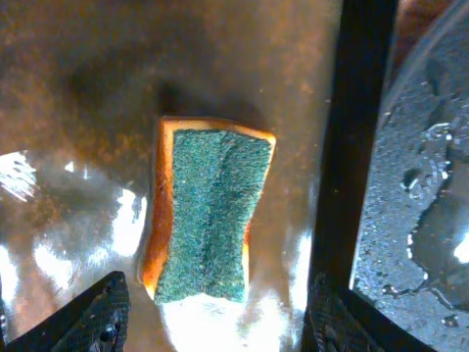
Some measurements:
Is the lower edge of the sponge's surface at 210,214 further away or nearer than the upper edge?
further away

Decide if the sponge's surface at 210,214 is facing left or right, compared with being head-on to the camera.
right

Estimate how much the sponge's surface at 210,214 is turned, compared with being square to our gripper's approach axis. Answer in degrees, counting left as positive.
-13

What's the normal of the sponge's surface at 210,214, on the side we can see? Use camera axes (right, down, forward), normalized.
(0.26, 0.30, -0.92)

